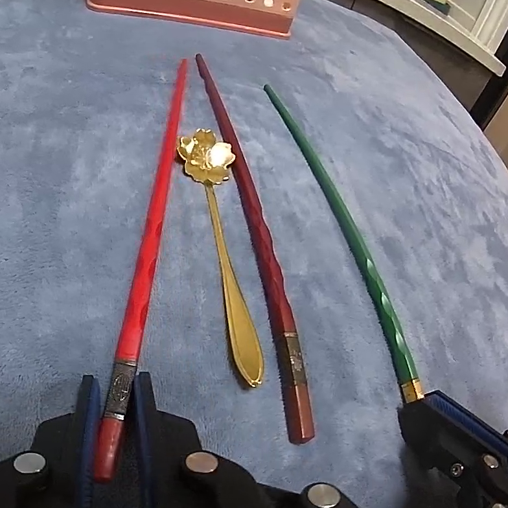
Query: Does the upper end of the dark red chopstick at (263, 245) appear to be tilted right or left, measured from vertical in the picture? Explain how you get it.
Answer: Ends: upper (197, 54); lower (303, 443)
Result: left
